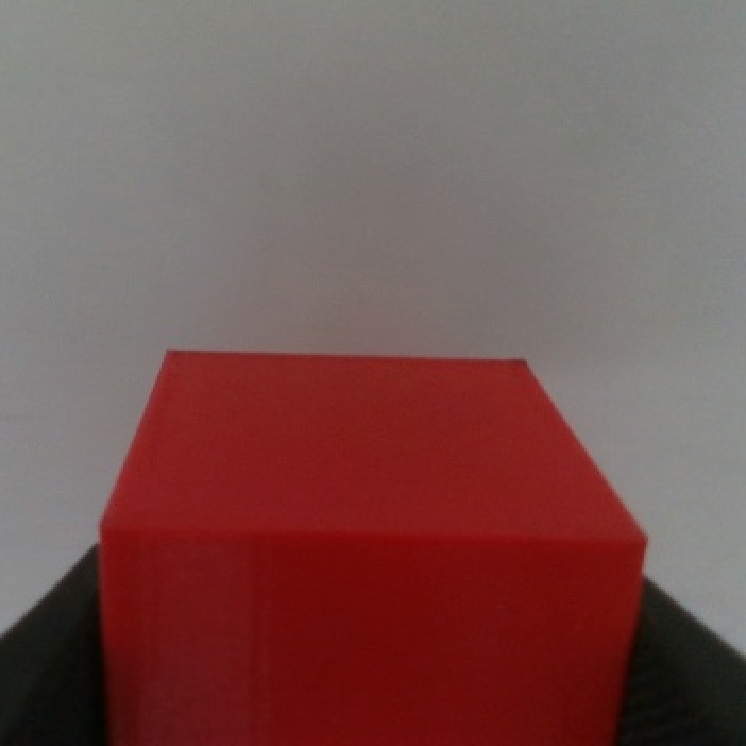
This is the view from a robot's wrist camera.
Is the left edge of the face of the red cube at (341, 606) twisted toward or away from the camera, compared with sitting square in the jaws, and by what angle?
2° toward

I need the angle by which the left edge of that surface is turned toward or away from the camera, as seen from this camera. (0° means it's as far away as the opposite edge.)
5° toward

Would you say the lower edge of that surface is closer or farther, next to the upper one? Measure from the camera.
farther

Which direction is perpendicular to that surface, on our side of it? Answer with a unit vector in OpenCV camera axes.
x=0.11, y=0.28, z=-0.95

